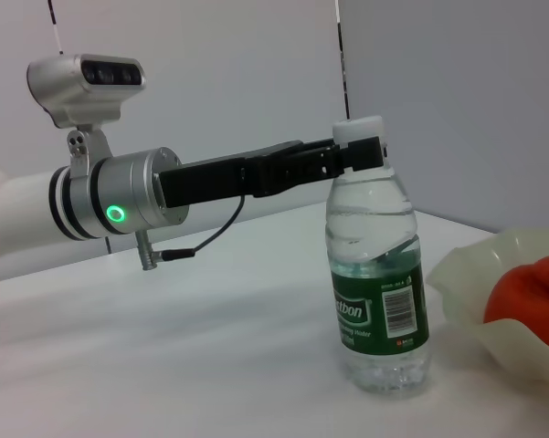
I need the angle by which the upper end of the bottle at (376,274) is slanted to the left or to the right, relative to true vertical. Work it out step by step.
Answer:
Ends: upper (362,162); lower (392,393)
Axis, lower to upper (right, down, forward): [-0.16, -0.97, -0.17]
Up: [-0.14, -0.96, -0.25]
Result: 1° to the left
